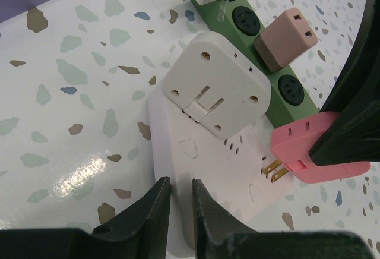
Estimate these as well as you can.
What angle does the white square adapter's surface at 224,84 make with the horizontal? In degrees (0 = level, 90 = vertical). 77 deg.
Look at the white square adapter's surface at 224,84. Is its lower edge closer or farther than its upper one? Farther.
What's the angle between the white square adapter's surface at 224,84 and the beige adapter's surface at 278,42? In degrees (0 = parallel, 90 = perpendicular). 26 deg.
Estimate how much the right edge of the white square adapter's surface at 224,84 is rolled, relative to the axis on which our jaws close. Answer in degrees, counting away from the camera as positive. -18
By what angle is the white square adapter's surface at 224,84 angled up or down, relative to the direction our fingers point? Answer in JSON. {"direction": "none", "degrees": 0}
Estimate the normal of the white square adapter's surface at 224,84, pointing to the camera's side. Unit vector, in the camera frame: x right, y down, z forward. x=-0.31, y=0.66, z=-0.68
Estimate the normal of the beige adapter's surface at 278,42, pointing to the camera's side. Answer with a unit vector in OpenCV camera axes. x=-0.68, y=0.44, z=-0.58
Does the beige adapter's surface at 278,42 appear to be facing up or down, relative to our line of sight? Down.
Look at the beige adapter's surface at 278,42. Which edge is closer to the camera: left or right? Right.
